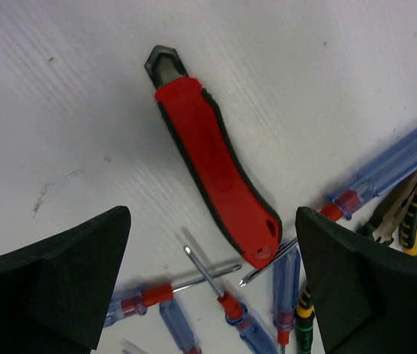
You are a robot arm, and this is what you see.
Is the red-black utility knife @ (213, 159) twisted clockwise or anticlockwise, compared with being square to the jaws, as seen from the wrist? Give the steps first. Ends: upper (153, 47); lower (269, 264)
Axis, lower to upper (right, down, forward): (-0.46, -0.83, -0.33)
Fingers: (0.03, -0.77, 0.64)
Result: anticlockwise
